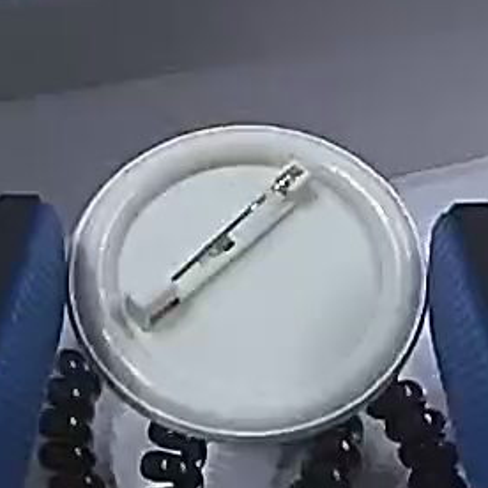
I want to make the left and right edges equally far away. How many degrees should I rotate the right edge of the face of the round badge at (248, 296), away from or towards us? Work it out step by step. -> Normal (right, down, forward): (0.01, -0.47, -0.88)
Result: turn it 1 deg towards us
